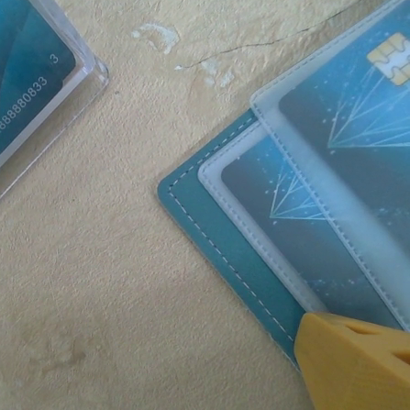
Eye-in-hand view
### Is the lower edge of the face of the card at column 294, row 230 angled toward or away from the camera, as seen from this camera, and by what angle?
2 deg toward the camera

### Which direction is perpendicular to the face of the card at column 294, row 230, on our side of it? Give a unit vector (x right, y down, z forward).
x=0.02, y=-0.09, z=-1.00

